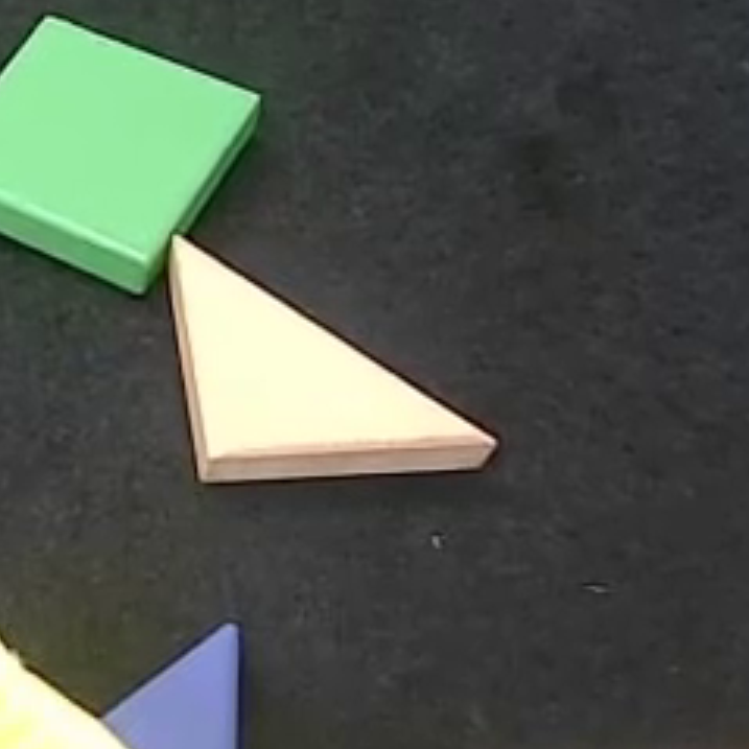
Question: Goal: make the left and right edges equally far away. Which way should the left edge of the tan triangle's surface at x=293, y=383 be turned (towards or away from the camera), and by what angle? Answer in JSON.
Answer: {"turn": "away", "degrees": 13}

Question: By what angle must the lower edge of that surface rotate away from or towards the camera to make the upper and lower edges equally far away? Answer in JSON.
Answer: {"turn": "away", "degrees": 30}

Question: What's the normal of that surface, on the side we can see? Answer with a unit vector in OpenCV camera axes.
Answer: x=0.23, y=-0.50, z=-0.84

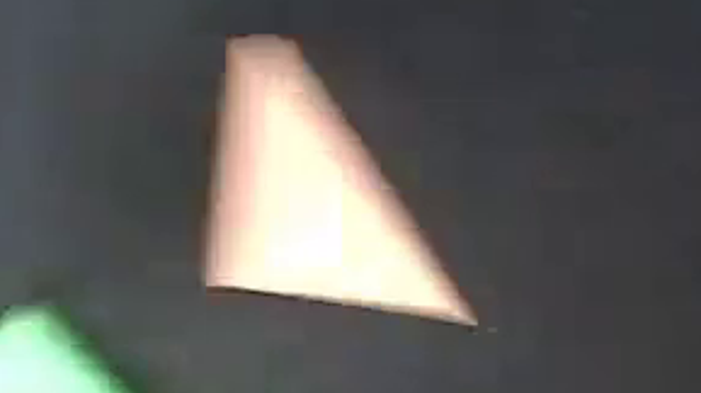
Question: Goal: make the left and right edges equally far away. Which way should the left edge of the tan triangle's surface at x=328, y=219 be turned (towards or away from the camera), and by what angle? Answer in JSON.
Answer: {"turn": "away", "degrees": 16}

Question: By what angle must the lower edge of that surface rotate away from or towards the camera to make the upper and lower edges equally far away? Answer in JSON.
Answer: {"turn": "towards", "degrees": 11}

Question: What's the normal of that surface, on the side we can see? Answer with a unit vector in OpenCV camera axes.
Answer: x=0.28, y=0.16, z=-0.94

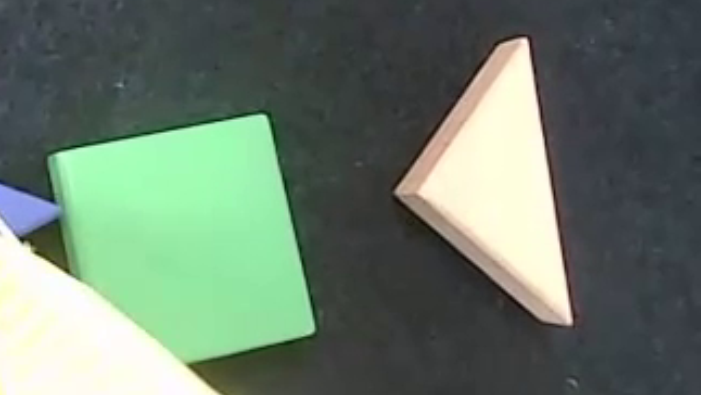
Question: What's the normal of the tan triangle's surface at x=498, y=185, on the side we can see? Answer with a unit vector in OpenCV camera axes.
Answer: x=0.52, y=-0.01, z=-0.85

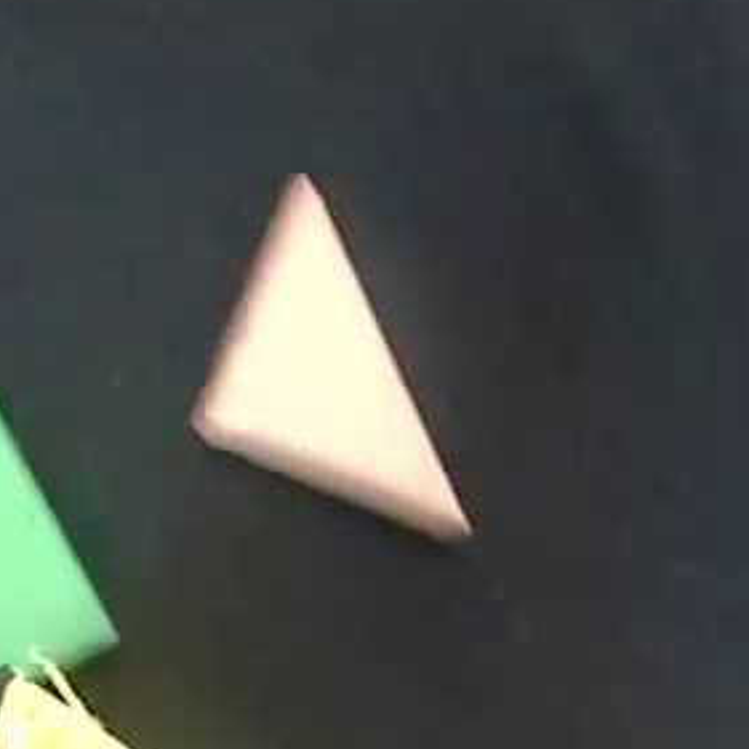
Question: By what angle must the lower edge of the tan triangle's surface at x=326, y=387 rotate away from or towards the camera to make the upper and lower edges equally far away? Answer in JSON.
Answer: {"turn": "away", "degrees": 14}

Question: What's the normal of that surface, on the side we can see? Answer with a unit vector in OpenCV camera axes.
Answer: x=0.44, y=-0.24, z=-0.87

